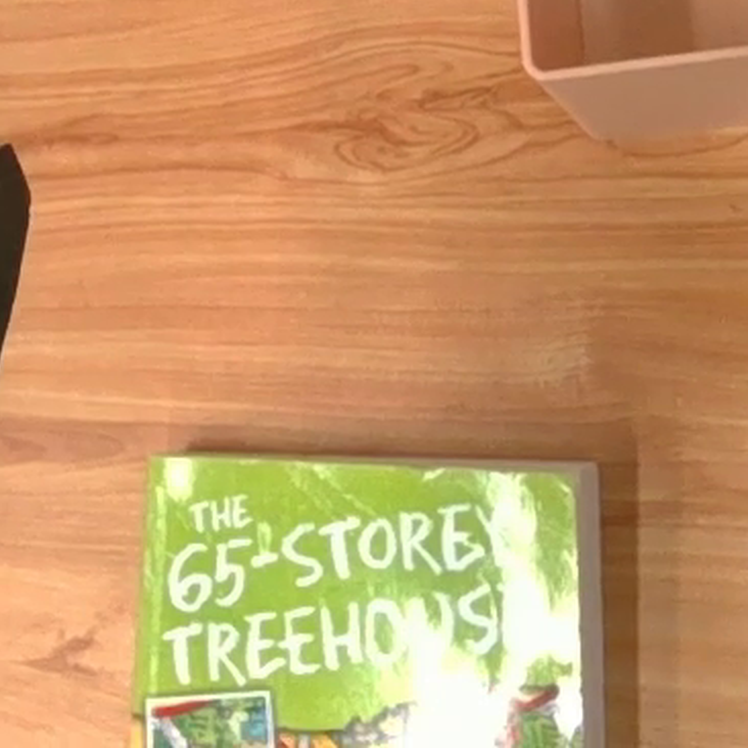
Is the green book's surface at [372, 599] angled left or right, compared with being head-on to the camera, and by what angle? 21° left
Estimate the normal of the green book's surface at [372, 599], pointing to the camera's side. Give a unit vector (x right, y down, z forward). [-0.36, 0.01, -0.93]
